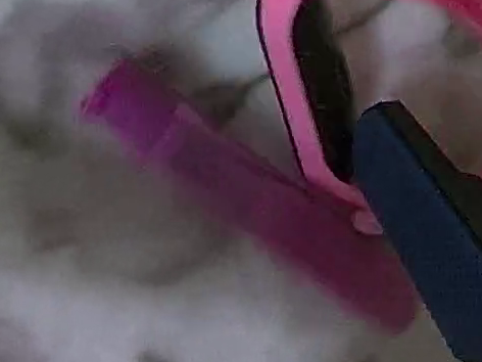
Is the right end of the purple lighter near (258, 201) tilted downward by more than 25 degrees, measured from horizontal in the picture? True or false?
True
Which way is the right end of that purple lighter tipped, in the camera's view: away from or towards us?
Away from us
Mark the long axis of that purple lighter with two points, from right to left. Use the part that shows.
(419, 311) and (99, 82)
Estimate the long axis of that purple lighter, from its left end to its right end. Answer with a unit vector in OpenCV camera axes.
(0.75, 0.57, 0.34)
